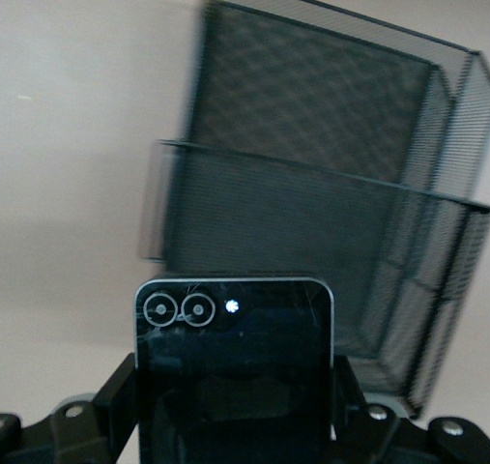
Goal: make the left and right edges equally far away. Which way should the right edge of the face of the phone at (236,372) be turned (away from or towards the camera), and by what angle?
turn it away from the camera by 4 degrees

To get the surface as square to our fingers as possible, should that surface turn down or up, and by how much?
turn it up by 1 degree

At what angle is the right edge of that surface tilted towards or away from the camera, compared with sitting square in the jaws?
0 degrees

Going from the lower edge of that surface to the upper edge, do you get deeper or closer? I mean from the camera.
closer

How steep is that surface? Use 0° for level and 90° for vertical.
10 degrees

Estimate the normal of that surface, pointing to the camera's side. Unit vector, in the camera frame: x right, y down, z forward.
[-0.05, 0.13, -0.99]

